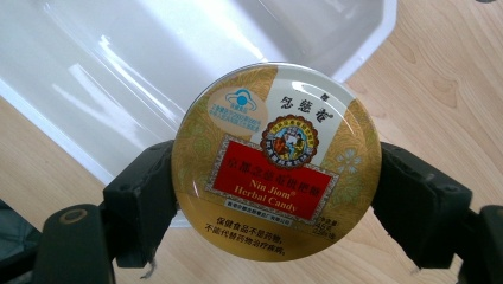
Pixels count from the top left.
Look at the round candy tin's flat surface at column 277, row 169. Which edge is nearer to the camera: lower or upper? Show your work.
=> Normal (right, down, forward): [0.03, 0.26, -0.97]
Result: upper
